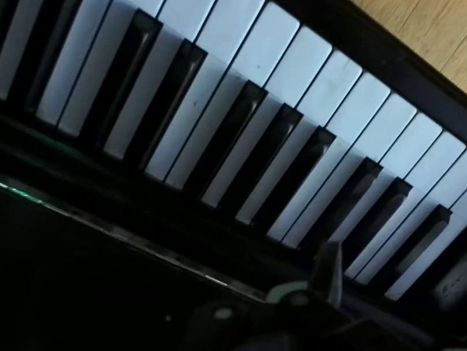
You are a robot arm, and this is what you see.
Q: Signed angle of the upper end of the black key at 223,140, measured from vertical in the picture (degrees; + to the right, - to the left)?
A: 31
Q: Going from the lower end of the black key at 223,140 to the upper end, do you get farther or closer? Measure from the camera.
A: closer
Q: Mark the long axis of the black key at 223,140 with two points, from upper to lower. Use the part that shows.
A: 257,85 and 189,196
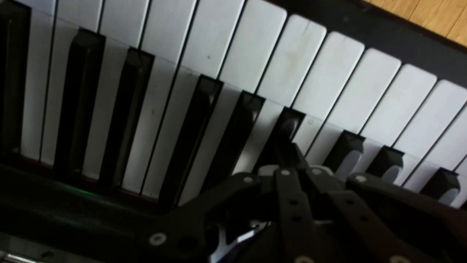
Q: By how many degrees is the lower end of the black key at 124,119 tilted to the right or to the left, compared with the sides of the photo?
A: 14 degrees left
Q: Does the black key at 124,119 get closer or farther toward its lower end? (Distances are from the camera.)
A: farther
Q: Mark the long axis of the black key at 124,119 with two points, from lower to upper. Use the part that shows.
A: 106,190 and 142,51
